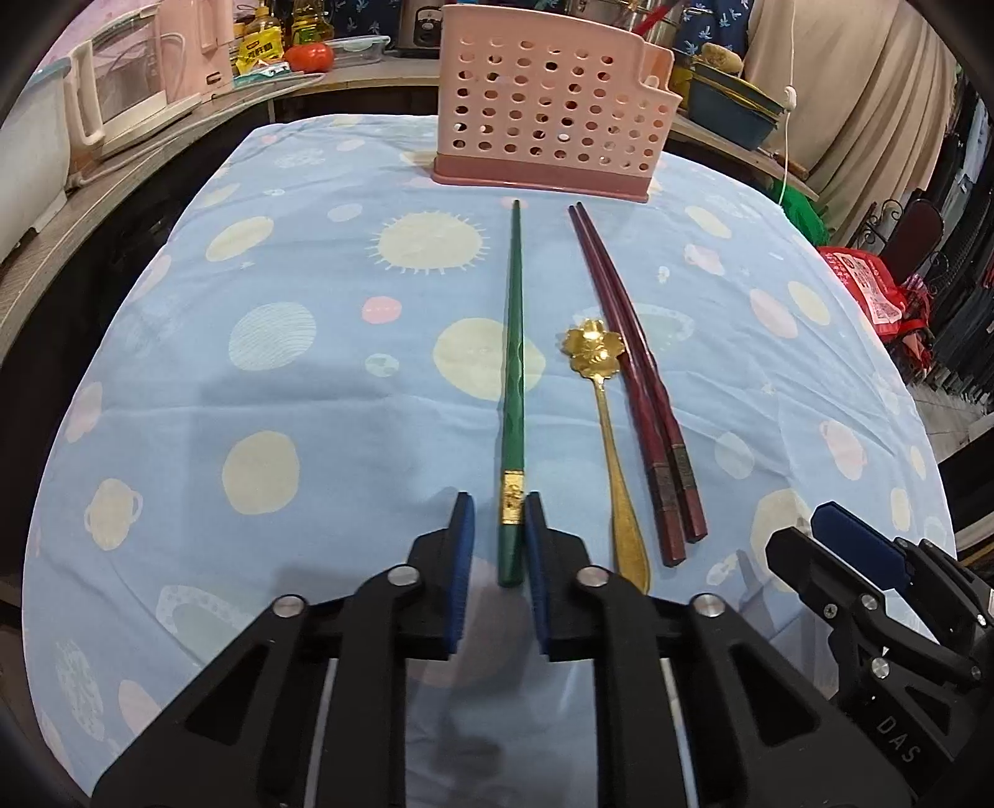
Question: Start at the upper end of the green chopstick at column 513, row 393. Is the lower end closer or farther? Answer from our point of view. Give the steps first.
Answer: Ends: lower column 508, row 587; upper column 516, row 200
Axis, upper to lower (right, down, forward): [-0.04, 0.83, -0.55]
Result: Closer

